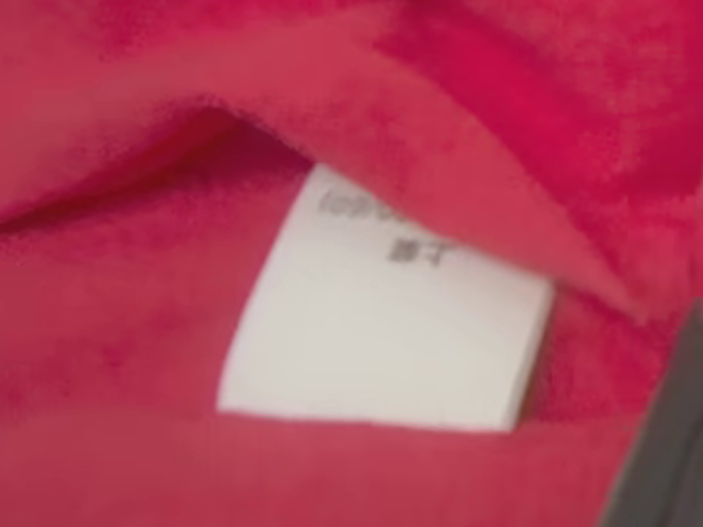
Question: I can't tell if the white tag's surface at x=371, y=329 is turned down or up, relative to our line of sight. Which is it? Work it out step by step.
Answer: Normal (right, down, forward): x=-0.58, y=-0.33, z=-0.75
Result: up

